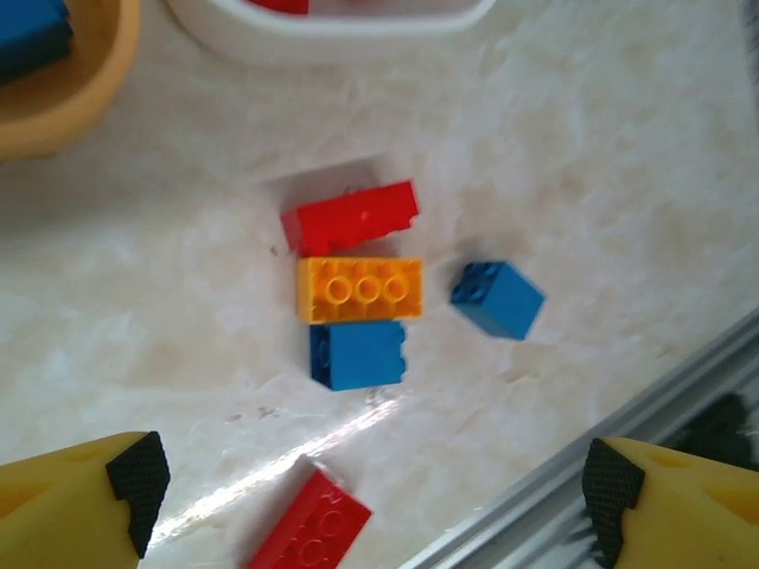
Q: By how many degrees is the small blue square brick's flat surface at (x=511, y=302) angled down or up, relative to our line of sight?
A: 3° down
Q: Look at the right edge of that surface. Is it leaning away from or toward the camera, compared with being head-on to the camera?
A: Away
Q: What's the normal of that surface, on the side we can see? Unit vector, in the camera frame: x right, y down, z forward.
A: (0.44, 0.00, -0.90)
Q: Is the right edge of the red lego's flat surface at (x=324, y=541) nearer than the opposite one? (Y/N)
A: N
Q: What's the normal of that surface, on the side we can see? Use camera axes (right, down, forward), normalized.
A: (0.41, 0.00, -0.91)
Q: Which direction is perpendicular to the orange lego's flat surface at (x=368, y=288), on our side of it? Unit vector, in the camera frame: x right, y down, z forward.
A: (0.40, 0.03, -0.91)
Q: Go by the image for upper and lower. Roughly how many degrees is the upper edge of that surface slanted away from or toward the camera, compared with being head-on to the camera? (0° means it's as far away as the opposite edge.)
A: 3° toward
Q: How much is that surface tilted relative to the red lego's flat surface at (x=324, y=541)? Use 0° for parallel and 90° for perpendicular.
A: 2°
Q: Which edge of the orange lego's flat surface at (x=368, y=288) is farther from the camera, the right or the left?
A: Right
